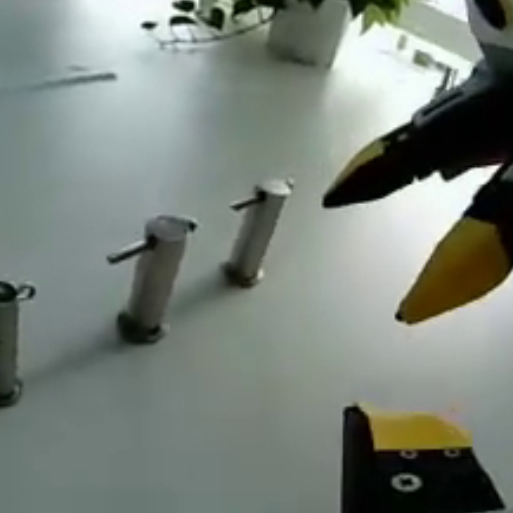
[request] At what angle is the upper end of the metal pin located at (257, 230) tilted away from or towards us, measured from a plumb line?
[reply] 1° towards us.
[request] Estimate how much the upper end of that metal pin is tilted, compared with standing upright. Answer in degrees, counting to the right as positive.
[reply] -1
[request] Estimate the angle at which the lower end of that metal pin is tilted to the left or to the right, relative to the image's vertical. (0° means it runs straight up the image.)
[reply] 19° to the left.
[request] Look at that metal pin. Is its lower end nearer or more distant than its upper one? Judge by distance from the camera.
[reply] More distant.
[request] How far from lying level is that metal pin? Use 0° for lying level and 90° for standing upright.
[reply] 89°.
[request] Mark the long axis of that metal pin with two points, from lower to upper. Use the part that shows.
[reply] (237, 285) and (275, 175)
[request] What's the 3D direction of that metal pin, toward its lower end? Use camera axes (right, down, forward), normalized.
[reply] (-0.29, 0.76, 0.58)
